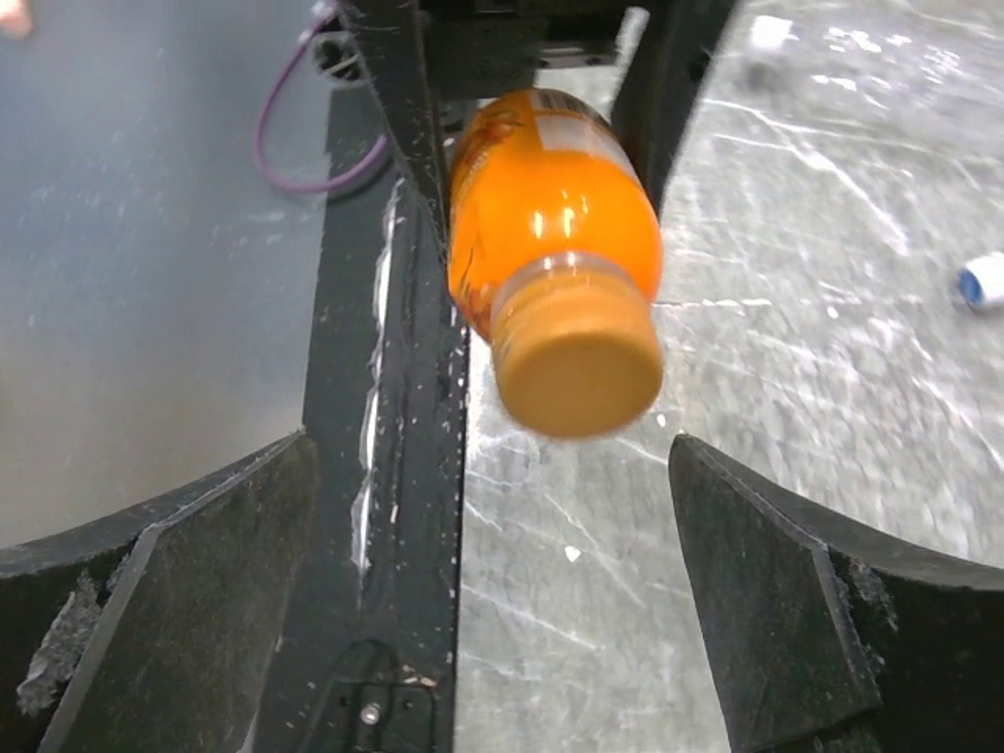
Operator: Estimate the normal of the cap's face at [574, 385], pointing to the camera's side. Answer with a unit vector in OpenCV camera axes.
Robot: [0.10, 0.65, -0.76]
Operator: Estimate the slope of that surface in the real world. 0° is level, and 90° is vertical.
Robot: 58°
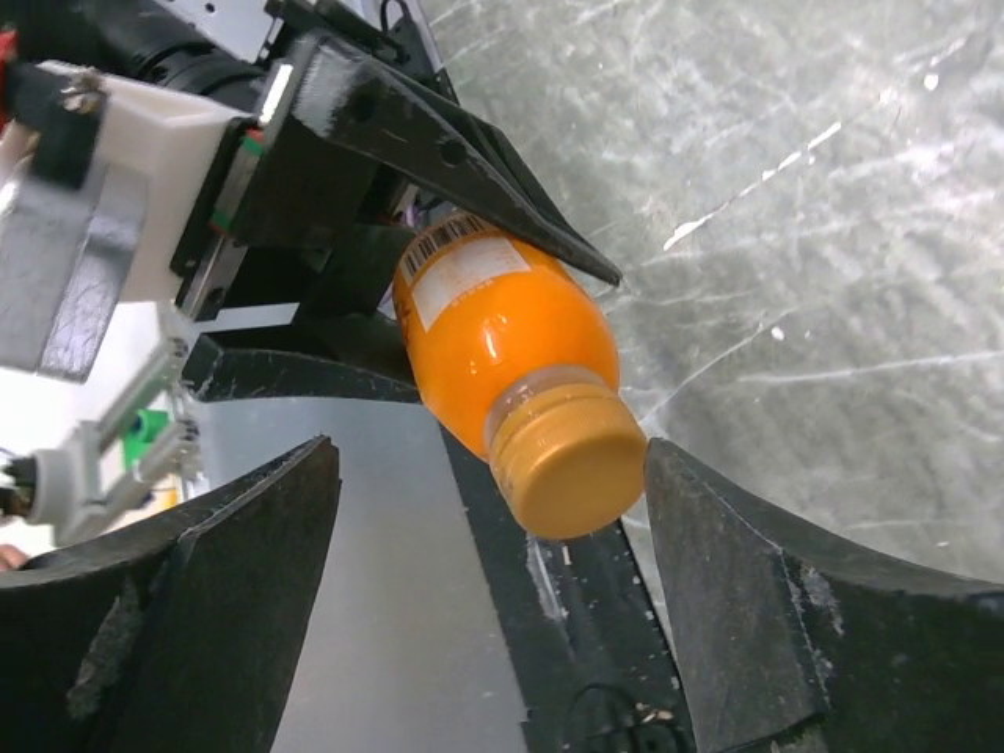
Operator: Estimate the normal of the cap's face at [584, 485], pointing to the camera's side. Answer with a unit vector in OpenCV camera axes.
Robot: [0.30, 0.50, -0.81]
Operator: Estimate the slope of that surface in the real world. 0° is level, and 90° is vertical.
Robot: 68°
